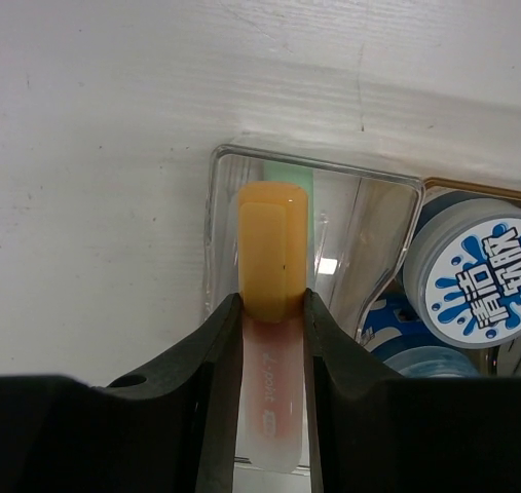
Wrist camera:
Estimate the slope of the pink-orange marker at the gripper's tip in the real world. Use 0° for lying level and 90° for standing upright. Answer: 2 degrees.
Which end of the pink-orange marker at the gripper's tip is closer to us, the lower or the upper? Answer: The upper end.
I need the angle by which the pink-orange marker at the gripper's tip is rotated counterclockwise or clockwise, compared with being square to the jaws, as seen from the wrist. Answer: Clockwise by 2 degrees.
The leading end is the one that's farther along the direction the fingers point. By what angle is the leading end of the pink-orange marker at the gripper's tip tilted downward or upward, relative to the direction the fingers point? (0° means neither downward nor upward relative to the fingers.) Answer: Upward by 66 degrees.
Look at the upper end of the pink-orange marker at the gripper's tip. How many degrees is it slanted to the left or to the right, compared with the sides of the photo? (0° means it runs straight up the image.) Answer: 0 degrees.
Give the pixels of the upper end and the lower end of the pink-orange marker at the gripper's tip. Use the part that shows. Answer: (274, 182) and (272, 472)
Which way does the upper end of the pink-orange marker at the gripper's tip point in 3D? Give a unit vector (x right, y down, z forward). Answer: x=-0.01, y=-0.90, z=-0.44
